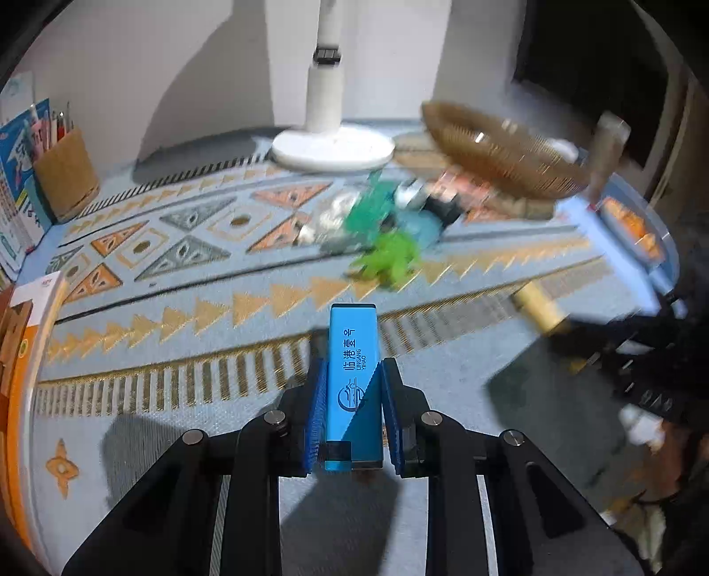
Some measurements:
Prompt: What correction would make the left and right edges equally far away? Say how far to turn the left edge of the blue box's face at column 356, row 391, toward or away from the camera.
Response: Turn it 4 degrees away from the camera

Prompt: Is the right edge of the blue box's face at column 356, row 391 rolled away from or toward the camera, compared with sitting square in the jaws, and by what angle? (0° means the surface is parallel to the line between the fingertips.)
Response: 2 degrees away

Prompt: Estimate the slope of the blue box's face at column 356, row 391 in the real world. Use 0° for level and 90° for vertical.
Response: 2 degrees

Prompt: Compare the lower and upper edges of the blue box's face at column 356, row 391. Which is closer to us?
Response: Lower

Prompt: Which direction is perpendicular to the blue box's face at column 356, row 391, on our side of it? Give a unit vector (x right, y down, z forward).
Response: [0.05, -0.63, -0.77]

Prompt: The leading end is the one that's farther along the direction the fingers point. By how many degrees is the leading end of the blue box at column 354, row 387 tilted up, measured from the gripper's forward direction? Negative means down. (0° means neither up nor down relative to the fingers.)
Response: 37

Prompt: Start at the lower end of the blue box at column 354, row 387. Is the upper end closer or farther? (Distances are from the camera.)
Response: Farther

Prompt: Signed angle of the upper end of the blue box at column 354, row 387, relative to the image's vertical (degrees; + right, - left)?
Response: -1

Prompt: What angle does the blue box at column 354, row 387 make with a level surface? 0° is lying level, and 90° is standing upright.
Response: 1 degree

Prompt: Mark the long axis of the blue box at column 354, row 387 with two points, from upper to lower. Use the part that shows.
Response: column 353, row 303 and column 355, row 470

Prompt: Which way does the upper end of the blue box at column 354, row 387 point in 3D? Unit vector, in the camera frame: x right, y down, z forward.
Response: [-0.01, -0.78, 0.63]

